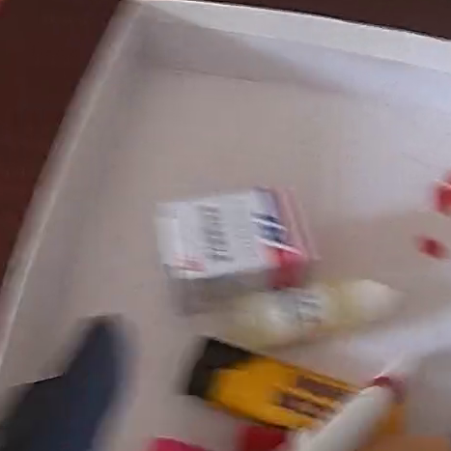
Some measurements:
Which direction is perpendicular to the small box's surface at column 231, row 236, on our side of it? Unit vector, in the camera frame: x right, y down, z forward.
[0.04, -0.53, -0.85]
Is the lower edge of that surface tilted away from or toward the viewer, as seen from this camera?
Toward.
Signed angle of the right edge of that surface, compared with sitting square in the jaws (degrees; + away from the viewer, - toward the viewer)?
8
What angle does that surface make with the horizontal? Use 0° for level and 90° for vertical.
1°.
